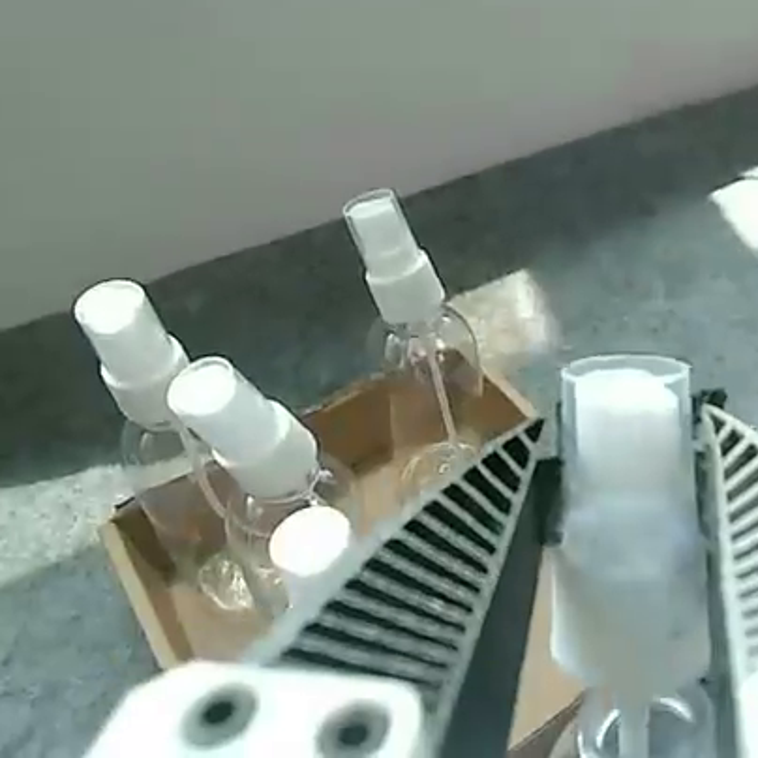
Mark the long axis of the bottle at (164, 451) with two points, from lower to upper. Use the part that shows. (219, 621) and (108, 280)
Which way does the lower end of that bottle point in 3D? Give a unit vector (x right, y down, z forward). x=0.04, y=0.67, z=0.74
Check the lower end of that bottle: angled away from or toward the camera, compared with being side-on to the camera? away
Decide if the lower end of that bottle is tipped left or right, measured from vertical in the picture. right
